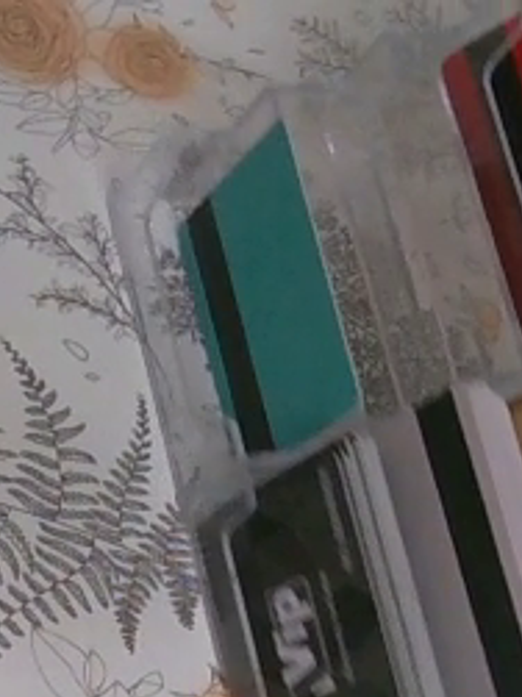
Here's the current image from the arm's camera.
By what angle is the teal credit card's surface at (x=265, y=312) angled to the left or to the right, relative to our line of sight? left by 50°
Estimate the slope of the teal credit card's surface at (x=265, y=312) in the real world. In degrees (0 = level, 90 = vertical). 79°
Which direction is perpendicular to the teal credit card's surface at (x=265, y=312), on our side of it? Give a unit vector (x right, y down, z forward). x=-0.76, y=-0.05, z=-0.65
